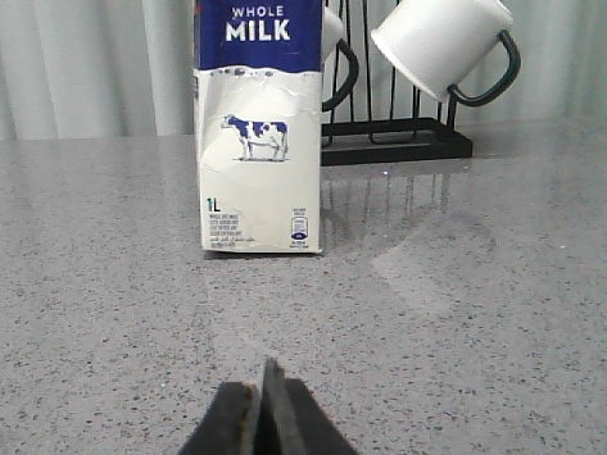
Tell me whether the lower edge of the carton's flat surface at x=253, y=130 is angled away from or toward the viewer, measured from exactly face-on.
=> Away
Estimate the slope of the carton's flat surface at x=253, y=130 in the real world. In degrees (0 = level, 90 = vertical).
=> 87 deg
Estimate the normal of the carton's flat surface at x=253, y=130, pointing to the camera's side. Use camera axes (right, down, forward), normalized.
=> x=-0.03, y=0.29, z=-0.96
